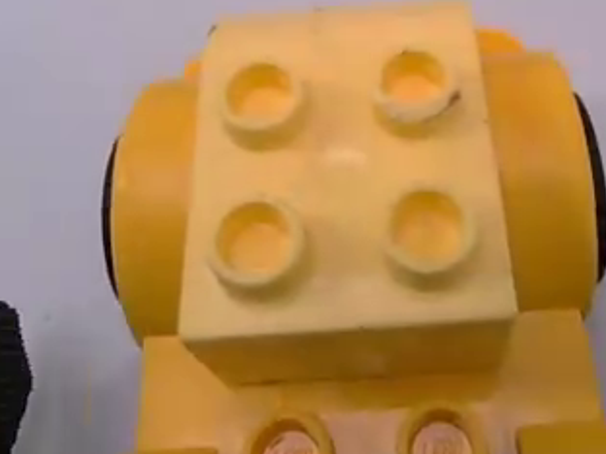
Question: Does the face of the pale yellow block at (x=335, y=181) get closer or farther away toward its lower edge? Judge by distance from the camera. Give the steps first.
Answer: Normal (right, down, forward): x=-0.15, y=-0.35, z=-0.93
Result: closer

